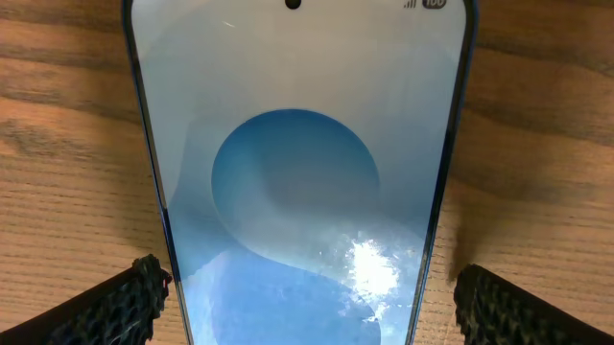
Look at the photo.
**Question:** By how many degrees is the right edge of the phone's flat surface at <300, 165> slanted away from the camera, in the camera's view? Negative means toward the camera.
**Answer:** -4

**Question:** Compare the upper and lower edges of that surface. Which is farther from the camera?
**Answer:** Lower.

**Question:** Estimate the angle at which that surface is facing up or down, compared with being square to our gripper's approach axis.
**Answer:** 2 deg up.

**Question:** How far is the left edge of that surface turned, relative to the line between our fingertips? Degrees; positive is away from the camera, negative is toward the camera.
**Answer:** 2

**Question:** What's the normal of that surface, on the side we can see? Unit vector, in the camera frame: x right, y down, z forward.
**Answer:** (-0.05, 0.41, -0.91)

